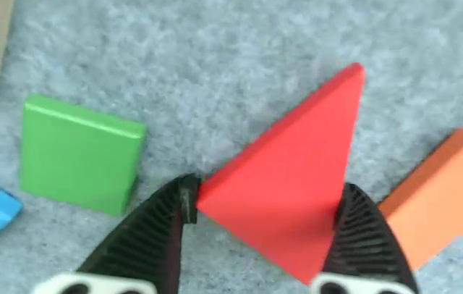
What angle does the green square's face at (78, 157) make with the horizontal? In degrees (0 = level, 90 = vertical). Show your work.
Normal (right, down, forward): x=-0.07, y=0.56, z=-0.83
Up: x=-0.06, y=0.54, z=-0.84
Result: 1 deg.
